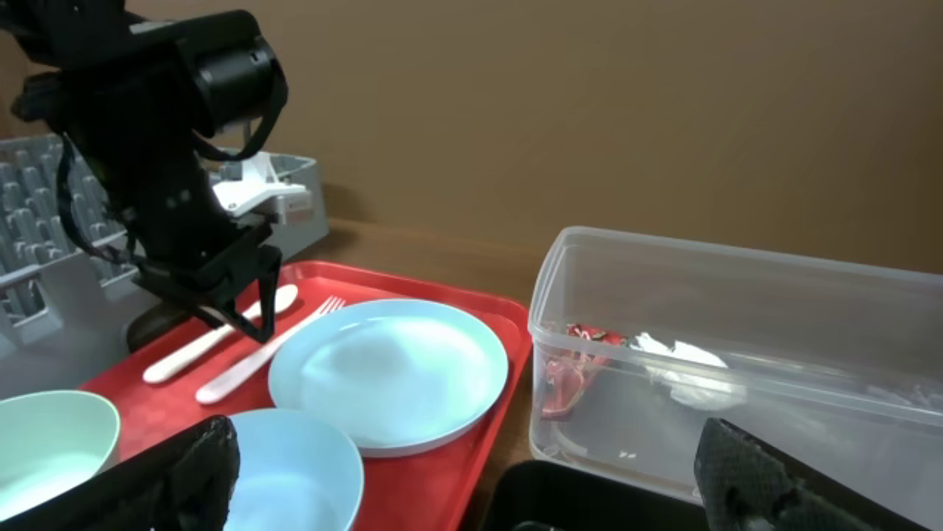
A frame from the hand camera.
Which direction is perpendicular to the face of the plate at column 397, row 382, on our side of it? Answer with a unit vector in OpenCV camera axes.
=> (0.03, -0.89, -0.46)
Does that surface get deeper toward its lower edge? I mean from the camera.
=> no
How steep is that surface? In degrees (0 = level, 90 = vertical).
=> 2 degrees
